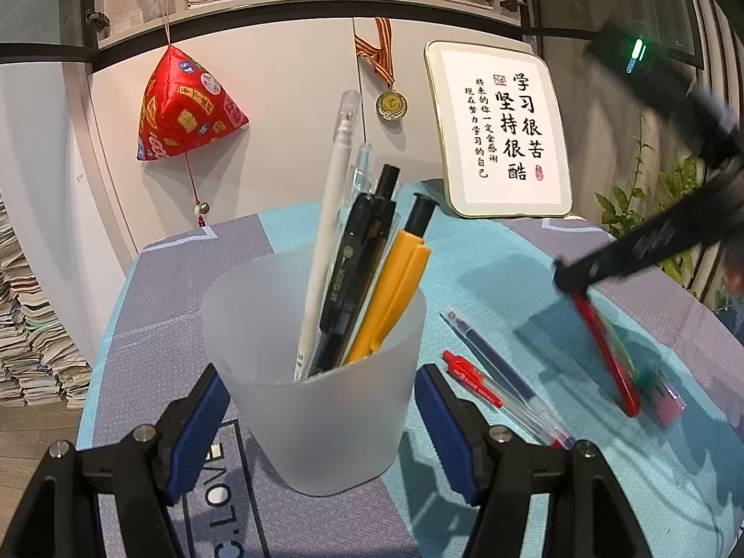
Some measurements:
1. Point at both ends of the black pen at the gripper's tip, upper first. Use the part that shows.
(387, 164) and (319, 379)
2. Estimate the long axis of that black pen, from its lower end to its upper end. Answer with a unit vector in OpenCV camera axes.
x=0.31, y=-0.92, z=-0.25
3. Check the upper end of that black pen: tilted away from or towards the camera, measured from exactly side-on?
Towards.
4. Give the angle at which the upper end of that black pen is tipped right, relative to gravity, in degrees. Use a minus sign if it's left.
21
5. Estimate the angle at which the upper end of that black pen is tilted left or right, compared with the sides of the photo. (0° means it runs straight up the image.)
Right by 17°.
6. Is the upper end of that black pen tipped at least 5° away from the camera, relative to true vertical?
Yes.
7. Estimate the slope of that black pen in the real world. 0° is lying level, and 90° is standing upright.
63°.
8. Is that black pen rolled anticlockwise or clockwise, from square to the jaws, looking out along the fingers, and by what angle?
Clockwise by 15°.
